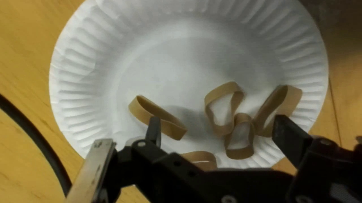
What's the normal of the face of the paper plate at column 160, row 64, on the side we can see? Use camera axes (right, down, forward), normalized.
(0.02, 0.56, -0.83)
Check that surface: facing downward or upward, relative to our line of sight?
down
